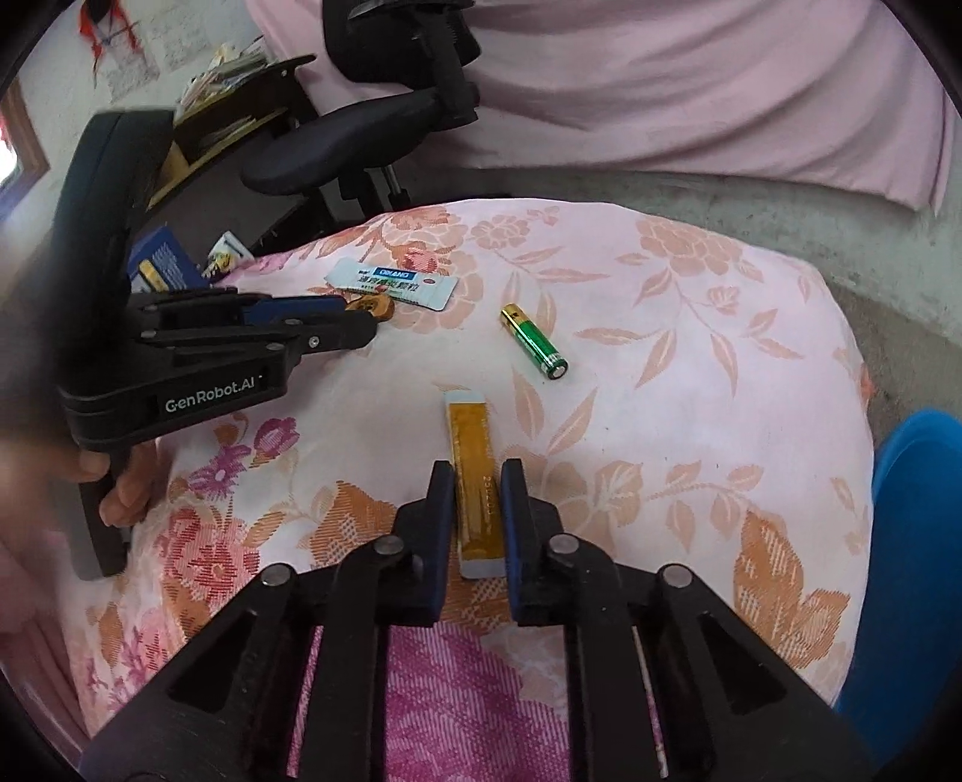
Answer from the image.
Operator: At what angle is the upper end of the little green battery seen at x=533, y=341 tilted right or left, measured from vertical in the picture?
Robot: 38° left
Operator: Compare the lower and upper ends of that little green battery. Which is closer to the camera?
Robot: lower
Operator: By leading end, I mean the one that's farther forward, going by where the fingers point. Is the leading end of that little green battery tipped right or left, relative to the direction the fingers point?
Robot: left
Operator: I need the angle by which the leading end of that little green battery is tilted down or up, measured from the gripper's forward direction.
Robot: 35° up
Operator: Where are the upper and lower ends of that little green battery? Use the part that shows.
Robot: x=505, y=306 and x=561, y=377
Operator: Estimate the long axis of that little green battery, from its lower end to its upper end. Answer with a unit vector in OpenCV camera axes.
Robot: x=-0.42, y=-0.71, z=0.57
